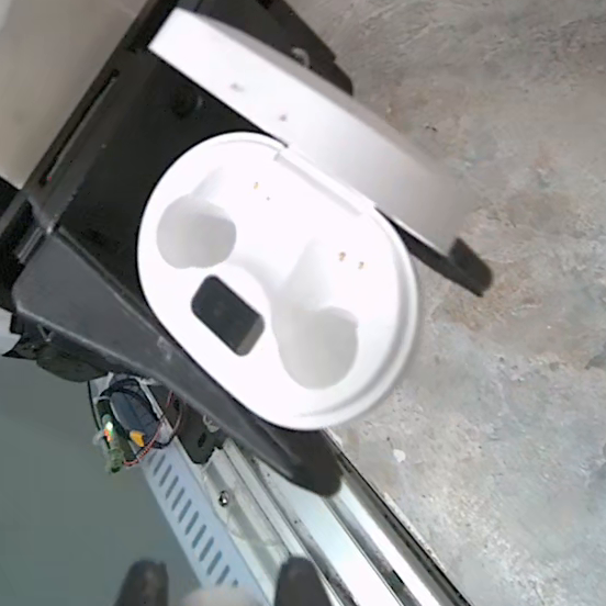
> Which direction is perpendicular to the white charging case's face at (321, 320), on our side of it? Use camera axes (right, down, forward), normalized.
[-0.36, -0.17, -0.92]
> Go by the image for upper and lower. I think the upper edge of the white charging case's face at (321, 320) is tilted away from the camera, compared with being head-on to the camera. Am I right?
Yes
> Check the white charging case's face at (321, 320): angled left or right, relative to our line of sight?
Left
